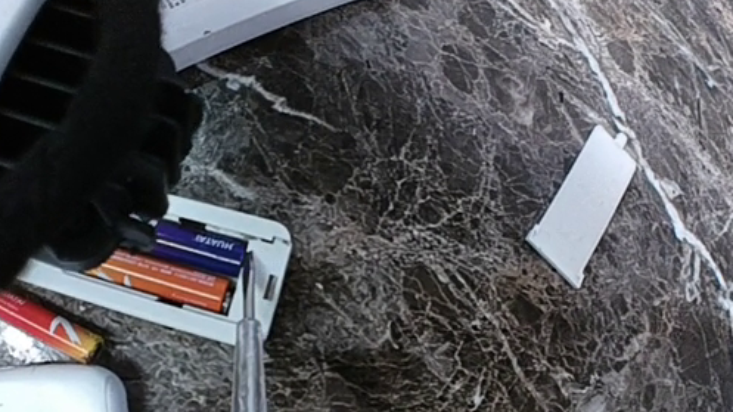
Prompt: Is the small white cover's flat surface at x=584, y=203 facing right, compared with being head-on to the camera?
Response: yes

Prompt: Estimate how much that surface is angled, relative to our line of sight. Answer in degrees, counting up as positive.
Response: 16

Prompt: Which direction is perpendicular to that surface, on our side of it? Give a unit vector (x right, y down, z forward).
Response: (0.17, -0.24, -0.96)

